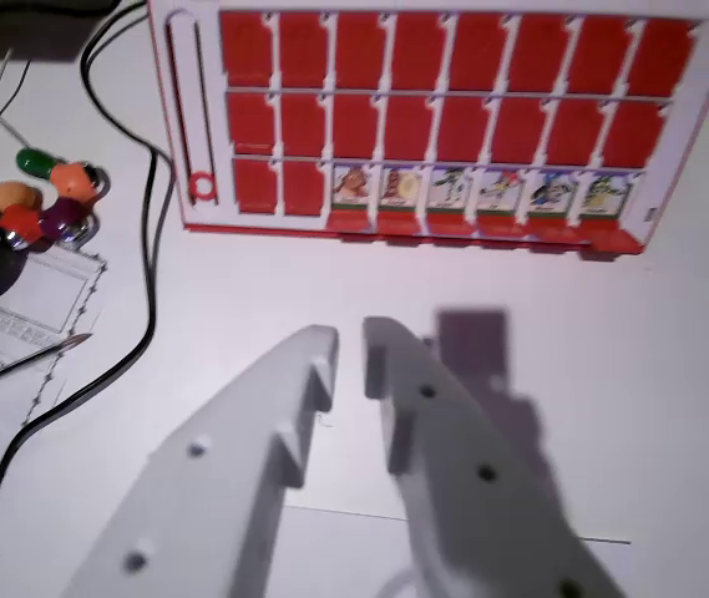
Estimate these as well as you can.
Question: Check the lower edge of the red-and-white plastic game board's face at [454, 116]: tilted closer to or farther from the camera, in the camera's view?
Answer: Farther.

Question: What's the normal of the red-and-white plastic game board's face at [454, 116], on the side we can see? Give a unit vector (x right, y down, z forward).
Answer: [-0.01, 0.59, -0.81]

